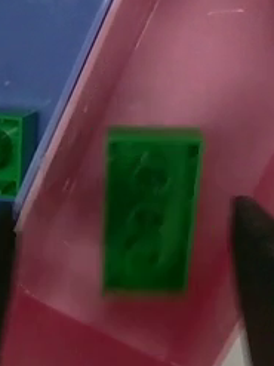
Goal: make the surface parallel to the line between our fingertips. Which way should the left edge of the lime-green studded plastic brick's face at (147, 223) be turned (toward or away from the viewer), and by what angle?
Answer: turn it 2° toward the viewer
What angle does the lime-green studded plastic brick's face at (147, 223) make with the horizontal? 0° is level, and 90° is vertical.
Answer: 3°
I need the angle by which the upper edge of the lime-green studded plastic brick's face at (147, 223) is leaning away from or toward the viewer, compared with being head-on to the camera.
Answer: 19° toward
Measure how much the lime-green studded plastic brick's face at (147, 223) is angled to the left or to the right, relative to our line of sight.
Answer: 2° left
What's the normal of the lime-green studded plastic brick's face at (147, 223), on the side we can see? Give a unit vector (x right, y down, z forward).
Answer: x=-0.05, y=0.26, z=-0.96
